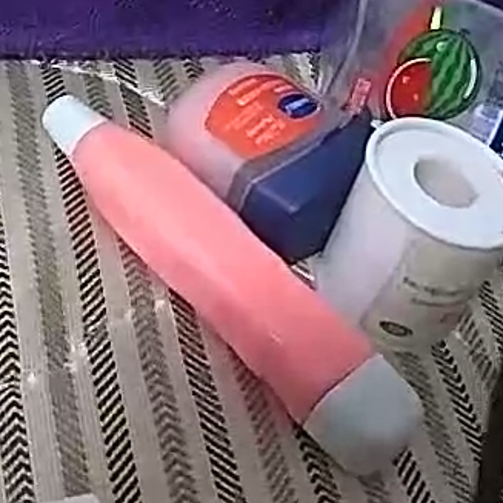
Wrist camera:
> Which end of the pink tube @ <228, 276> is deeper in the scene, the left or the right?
left
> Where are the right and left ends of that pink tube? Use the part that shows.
<402, 451> and <50, 105>
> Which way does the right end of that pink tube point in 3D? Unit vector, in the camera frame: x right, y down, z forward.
(0.69, 0.65, -0.32)
